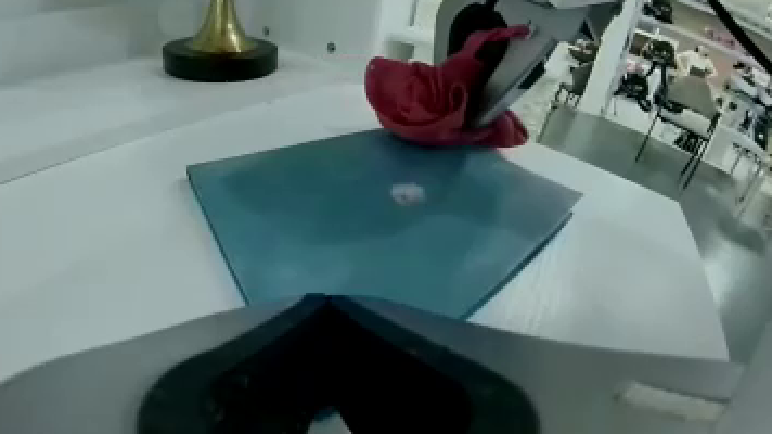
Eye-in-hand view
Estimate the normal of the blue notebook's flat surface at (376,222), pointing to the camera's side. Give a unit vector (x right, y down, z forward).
x=0.20, y=-0.73, z=-0.66
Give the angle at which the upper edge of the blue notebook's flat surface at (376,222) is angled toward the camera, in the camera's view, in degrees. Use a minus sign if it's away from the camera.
-47
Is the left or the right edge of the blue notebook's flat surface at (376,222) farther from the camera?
right
